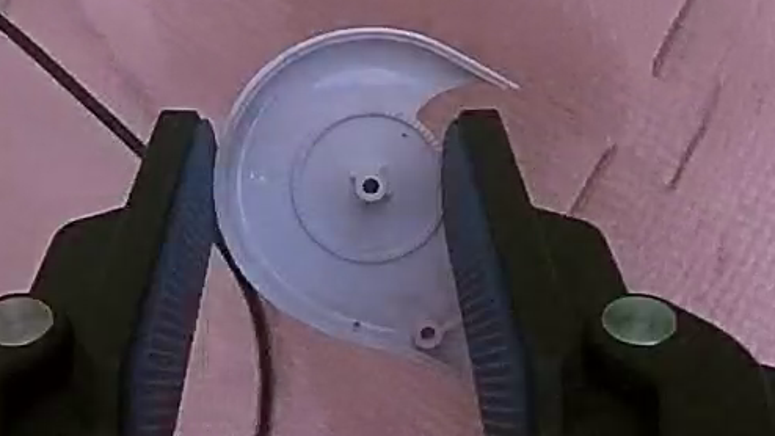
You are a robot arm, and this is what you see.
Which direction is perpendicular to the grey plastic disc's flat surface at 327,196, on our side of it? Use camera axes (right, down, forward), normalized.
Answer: [-0.08, 0.20, -0.98]
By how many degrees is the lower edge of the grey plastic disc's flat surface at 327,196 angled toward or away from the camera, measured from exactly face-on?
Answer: Away by 10 degrees.
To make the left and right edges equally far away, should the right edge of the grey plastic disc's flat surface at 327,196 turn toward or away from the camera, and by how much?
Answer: Turn it away from the camera by 8 degrees.
